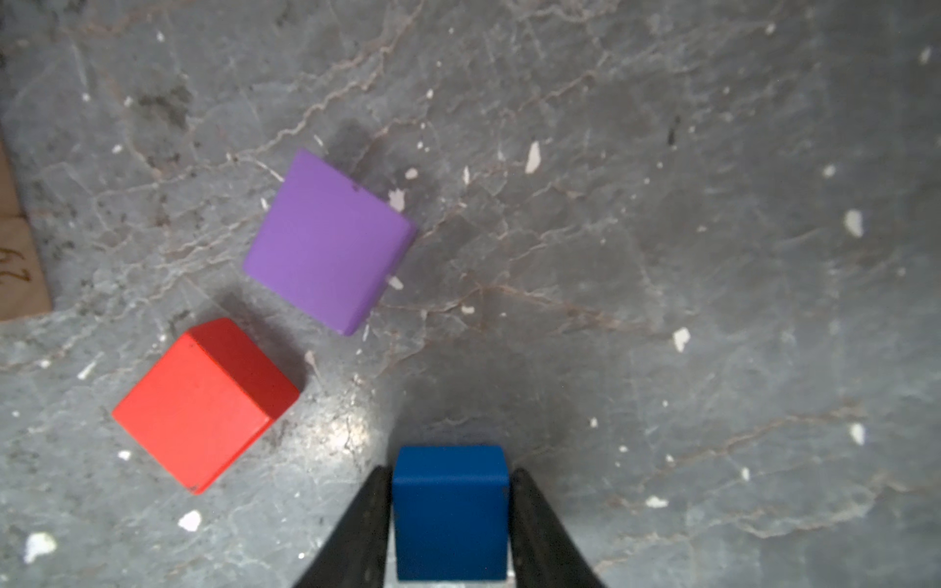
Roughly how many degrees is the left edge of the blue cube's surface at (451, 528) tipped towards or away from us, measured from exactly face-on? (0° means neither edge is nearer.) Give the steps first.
Normal (right, down, forward): (0.09, 0.09, -0.99)
Result: towards us by 3 degrees

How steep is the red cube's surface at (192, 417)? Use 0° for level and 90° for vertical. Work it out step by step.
Normal (right, down, forward): (0.03, 0.17, -0.99)
Up: (0.04, 0.16, -0.99)
Result: 1 degree

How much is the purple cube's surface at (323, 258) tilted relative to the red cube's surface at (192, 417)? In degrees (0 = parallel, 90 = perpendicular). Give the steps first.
Normal (right, down, forward): (0.02, 0.16, -0.99)
Other normal: (0.03, 0.17, -0.99)
Result: 0 degrees

